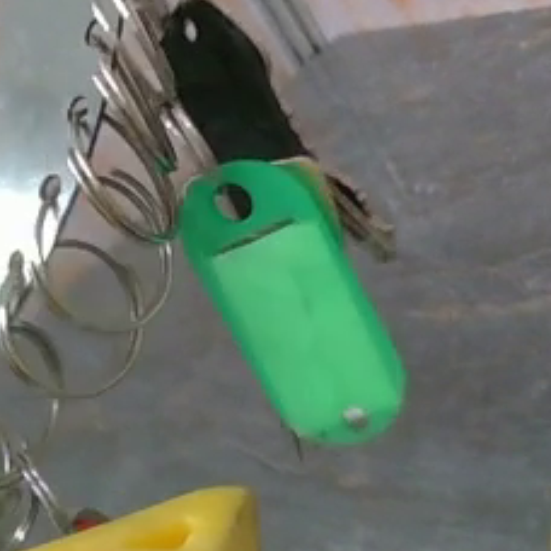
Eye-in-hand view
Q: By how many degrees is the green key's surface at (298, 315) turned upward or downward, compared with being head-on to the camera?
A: 16 degrees downward
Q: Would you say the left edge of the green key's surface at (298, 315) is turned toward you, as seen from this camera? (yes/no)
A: No
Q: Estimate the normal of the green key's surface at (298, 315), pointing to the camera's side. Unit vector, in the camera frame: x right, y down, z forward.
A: [-0.20, 0.24, -0.95]
